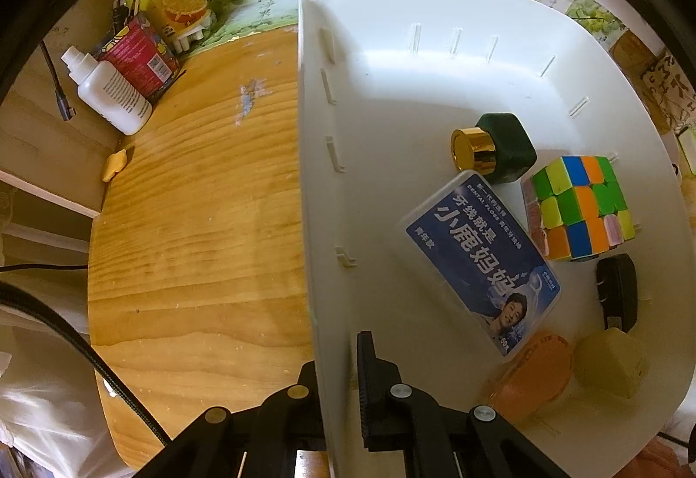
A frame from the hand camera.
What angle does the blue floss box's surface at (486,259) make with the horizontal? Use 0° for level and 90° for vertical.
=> 2°.
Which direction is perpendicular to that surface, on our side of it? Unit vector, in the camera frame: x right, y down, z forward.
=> x=-0.05, y=-0.23, z=-0.97
